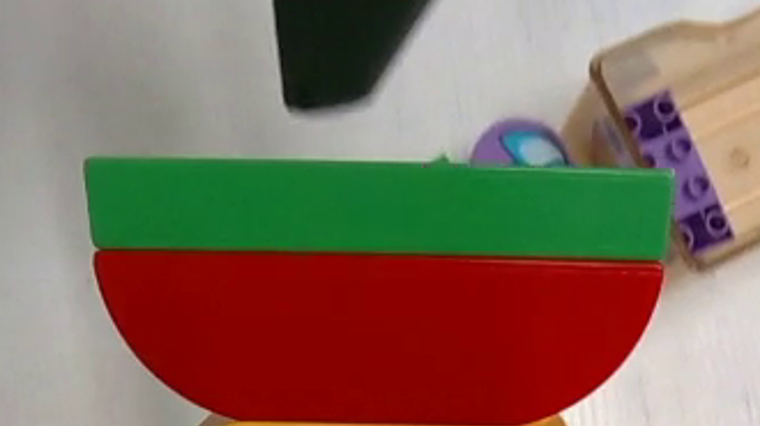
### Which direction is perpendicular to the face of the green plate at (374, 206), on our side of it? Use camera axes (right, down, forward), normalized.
(-0.05, 0.00, -1.00)

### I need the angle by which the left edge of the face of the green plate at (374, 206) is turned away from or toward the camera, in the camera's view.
3 degrees away

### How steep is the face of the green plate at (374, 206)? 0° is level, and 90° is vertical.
24 degrees

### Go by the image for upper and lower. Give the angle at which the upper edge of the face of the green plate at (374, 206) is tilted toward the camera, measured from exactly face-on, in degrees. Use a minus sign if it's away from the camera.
0

